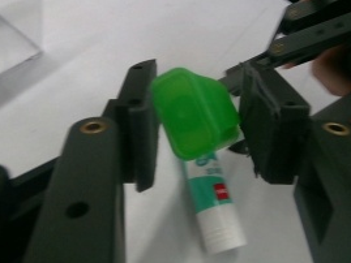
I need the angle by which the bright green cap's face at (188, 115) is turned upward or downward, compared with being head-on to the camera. 6 degrees downward
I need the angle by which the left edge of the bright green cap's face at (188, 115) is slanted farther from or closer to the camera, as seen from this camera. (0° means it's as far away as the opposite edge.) 9 degrees farther from the camera
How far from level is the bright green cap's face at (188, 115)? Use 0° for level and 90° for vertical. 52 degrees
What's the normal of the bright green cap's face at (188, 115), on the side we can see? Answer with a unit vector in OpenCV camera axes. x=-0.20, y=0.16, z=-0.97
